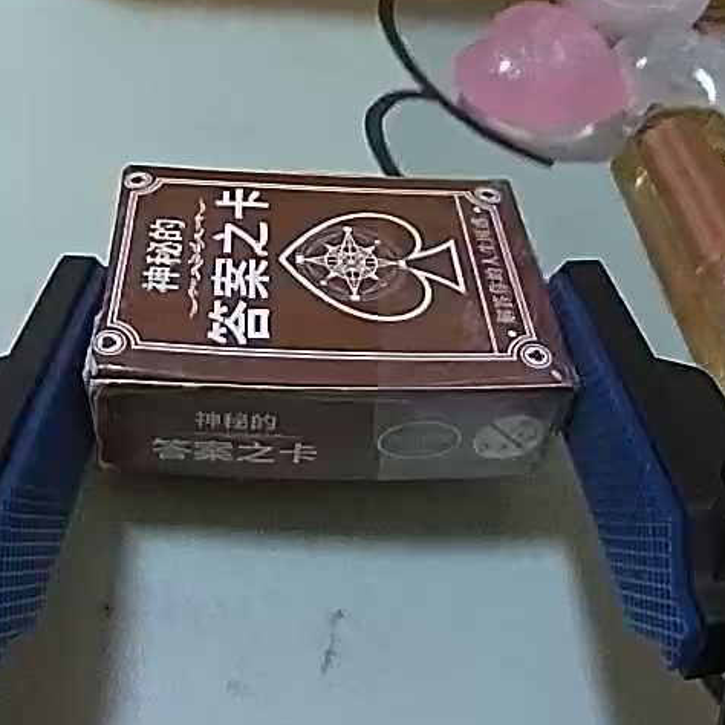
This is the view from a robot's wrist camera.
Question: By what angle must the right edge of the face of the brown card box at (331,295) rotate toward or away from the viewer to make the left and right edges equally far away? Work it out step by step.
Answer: Normal (right, down, forward): x=0.11, y=-0.52, z=-0.85
Result: turn it toward the viewer by 6 deg

